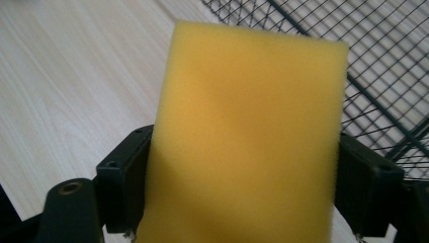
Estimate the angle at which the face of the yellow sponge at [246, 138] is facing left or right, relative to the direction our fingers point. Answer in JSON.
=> {"direction": "left", "degrees": 3}
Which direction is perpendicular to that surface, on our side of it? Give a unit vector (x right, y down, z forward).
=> (-0.03, -0.07, -1.00)
